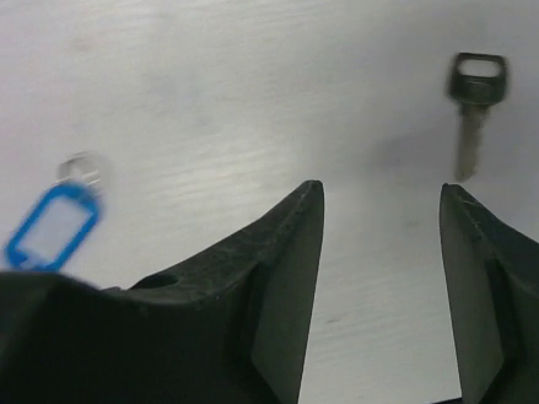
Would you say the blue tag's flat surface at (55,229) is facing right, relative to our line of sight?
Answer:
No
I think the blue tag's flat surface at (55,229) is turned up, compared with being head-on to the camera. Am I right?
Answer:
No
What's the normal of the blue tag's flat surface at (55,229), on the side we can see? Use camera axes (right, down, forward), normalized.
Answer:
(-0.18, 0.38, -0.91)
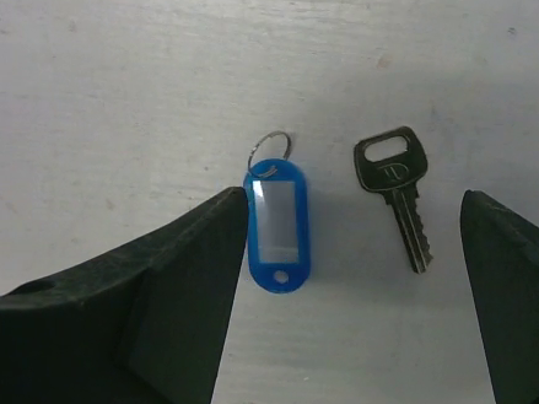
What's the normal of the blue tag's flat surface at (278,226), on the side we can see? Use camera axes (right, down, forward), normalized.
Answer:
(-0.21, 0.26, -0.94)
